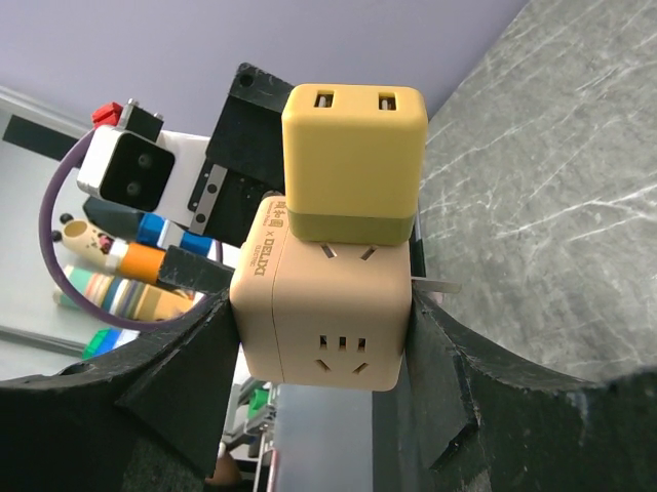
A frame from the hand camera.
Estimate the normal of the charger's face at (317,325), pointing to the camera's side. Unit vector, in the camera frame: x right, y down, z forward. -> (-0.10, 0.65, -0.76)
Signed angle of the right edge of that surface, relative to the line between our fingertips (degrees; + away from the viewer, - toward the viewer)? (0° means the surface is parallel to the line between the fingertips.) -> -5
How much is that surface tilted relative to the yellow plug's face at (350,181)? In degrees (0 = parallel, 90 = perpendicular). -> 2°
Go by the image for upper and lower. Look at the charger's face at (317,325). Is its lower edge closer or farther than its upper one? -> farther
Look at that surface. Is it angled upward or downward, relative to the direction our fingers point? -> up
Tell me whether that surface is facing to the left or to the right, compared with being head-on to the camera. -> left
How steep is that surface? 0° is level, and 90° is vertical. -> 84°
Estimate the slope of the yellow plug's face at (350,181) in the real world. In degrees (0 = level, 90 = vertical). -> 86°
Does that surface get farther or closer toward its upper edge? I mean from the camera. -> closer
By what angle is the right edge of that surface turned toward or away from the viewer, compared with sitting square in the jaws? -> toward by 3°
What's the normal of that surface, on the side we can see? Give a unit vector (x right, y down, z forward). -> (-0.08, 0.68, -0.73)
